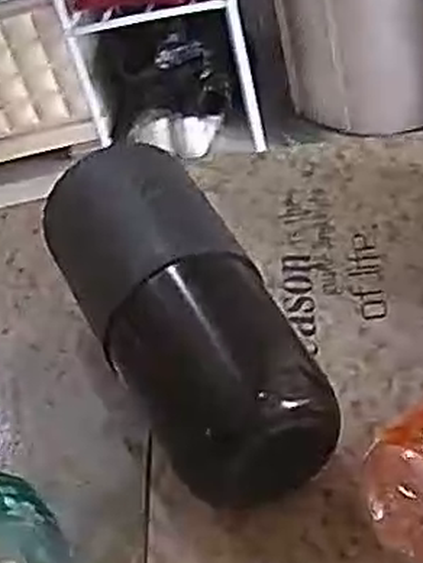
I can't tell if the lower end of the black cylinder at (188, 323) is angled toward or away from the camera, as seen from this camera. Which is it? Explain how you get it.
Ends: lower (285, 495); upper (93, 151)
Axis, upper to lower (right, down, forward): x=0.41, y=0.68, z=-0.61
Result: Toward.
